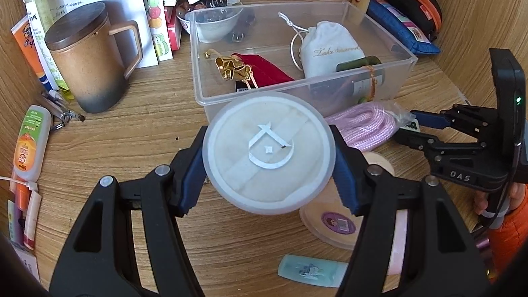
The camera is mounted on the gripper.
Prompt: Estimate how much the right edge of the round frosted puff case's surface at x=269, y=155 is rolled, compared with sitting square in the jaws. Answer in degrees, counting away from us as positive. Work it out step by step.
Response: Normal (right, down, forward): x=0.01, y=-0.28, z=-0.96
Line between the fingertips: x=1.00, y=0.01, z=-0.01
Result: 1

